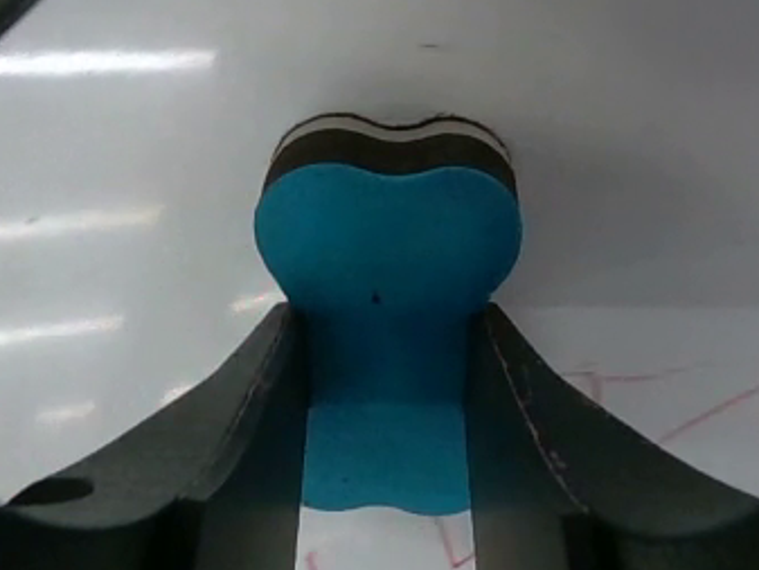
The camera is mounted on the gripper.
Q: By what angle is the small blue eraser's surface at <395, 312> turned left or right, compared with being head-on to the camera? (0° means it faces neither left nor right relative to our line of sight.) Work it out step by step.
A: Normal (right, down, forward): [-0.04, 0.58, -0.82]
Result: 1 degree left
